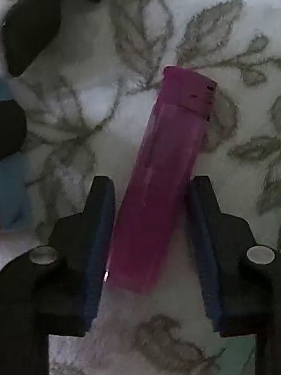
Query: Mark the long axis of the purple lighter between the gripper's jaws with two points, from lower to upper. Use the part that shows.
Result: (124,291) and (191,69)
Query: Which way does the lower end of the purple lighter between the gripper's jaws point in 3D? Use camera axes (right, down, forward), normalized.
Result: (-0.29, 0.96, 0.00)
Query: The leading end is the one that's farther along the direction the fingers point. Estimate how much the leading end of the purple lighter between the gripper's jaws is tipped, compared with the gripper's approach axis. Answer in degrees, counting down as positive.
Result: -60
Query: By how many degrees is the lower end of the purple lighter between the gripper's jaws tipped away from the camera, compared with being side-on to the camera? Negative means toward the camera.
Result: -2
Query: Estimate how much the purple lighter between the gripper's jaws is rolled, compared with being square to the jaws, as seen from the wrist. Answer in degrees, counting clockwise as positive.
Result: 19
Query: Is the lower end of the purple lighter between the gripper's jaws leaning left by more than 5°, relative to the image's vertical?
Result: yes
